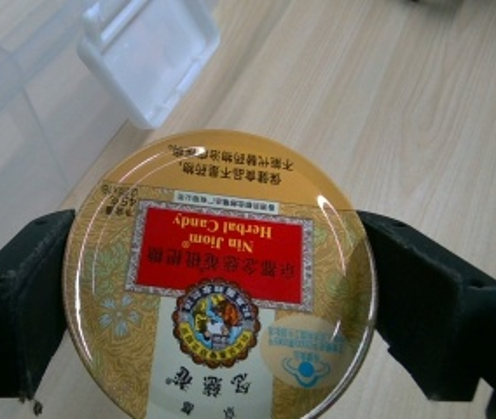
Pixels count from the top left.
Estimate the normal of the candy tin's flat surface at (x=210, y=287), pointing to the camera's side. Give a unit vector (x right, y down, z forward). x=0.19, y=-0.31, z=-0.93
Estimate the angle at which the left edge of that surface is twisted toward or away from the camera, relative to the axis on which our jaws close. toward the camera by 2 degrees
